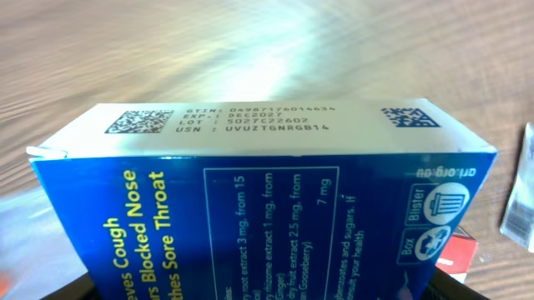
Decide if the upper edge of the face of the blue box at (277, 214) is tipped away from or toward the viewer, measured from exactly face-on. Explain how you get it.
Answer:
Normal (right, down, forward): (0.02, 0.40, -0.92)
Result: Toward the viewer
